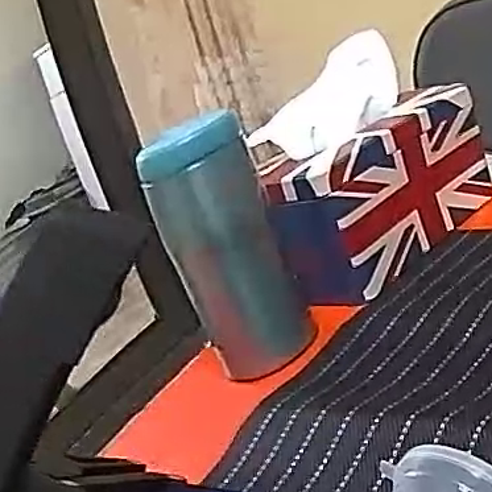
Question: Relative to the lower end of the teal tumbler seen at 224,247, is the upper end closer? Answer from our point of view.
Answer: Yes

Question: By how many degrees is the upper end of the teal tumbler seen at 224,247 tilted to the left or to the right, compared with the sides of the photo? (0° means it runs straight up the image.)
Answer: 22° to the left

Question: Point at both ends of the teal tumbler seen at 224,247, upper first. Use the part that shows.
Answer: 179,124 and 276,369

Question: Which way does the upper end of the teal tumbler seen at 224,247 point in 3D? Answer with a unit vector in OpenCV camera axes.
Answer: x=-0.39, y=-0.88, z=-0.28

